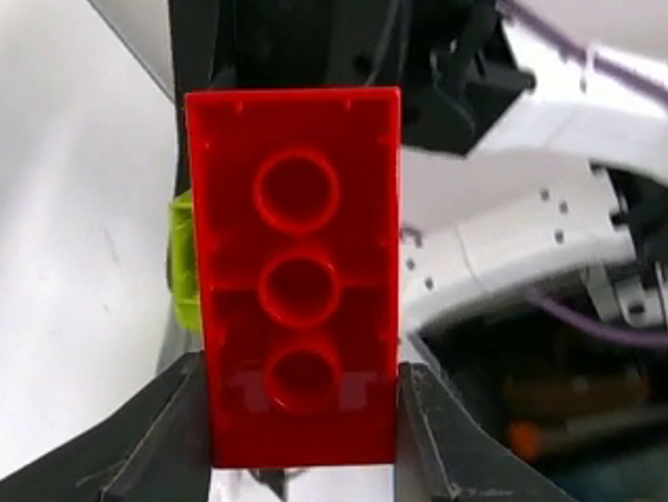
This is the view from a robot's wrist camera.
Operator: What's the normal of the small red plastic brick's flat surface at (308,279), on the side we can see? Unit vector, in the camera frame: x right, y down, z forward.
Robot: [0.10, 0.33, -0.94]
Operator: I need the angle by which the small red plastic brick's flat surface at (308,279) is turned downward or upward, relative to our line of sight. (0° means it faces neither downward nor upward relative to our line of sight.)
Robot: Down by 21°
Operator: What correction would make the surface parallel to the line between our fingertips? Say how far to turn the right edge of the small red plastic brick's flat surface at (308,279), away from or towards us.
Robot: Turn it towards us by 5°
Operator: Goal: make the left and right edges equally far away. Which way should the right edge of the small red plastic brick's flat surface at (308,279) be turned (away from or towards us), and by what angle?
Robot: Turn it towards us by 4°
